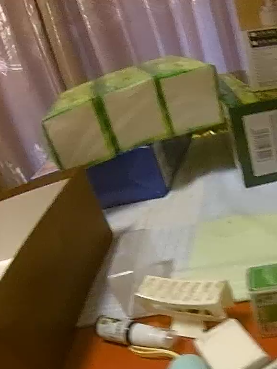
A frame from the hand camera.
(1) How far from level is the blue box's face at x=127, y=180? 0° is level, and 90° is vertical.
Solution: 90°.
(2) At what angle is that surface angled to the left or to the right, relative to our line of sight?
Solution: 14° to the left.
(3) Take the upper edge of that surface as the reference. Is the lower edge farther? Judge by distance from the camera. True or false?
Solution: True.
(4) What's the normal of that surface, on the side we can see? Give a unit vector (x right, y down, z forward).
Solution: (-0.19, 0.48, -0.86)
